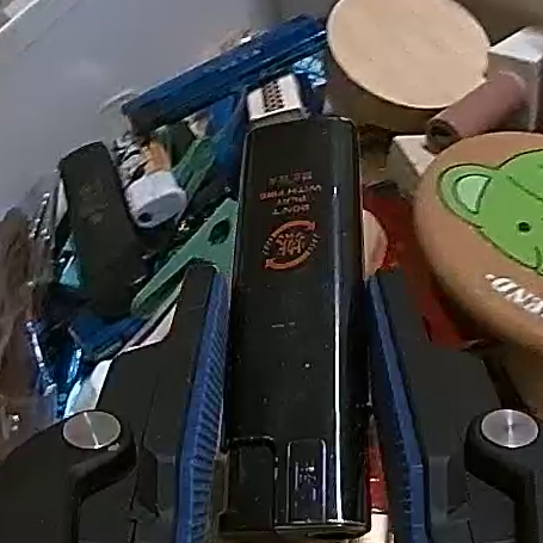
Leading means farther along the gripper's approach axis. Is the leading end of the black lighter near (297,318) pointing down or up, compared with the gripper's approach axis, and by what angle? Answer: Up by 37°
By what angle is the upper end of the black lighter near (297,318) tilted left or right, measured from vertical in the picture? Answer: Right by 1°
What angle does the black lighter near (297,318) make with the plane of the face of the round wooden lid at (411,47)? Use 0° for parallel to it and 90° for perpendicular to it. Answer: 1°
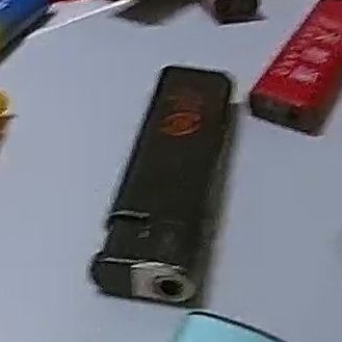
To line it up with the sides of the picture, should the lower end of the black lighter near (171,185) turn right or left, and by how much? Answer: Turn it right by 14°
